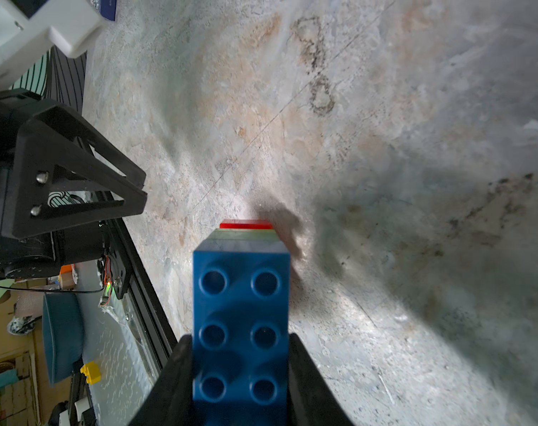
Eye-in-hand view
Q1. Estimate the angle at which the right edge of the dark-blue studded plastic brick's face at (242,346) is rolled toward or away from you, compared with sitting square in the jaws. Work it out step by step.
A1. Normal (right, down, forward): [0.08, -0.02, -1.00]
Line between the fingertips: [0.99, 0.01, 0.14]
Result: toward me by 3°

